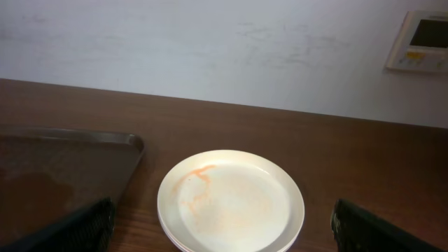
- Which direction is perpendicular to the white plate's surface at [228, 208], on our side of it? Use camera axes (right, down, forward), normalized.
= x=0.08, y=-0.85, z=-0.51
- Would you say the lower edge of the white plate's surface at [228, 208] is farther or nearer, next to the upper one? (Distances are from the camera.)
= Nearer
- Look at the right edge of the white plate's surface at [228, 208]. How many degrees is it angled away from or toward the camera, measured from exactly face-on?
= 7 deg away from the camera
